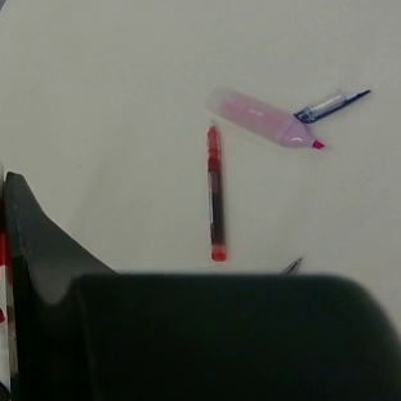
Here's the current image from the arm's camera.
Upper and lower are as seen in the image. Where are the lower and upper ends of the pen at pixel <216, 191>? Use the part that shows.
<219, 261> and <212, 123>
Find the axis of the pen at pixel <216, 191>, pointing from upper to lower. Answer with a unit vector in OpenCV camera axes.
x=0.00, y=0.93, z=-0.36
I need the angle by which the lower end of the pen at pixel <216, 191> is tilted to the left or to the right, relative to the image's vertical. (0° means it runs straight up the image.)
3 degrees to the right
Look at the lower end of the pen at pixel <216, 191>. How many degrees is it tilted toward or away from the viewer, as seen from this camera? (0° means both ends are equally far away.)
22 degrees toward the viewer
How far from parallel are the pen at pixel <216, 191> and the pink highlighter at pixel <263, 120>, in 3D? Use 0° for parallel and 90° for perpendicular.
49 degrees
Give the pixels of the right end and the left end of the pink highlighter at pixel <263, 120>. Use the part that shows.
<323, 147> and <209, 95>
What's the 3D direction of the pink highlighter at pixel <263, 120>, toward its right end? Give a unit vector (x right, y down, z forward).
x=0.68, y=0.49, z=-0.55
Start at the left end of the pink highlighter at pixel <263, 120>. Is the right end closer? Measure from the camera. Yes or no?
yes
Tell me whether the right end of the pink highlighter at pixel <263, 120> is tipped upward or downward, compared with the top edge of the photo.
downward
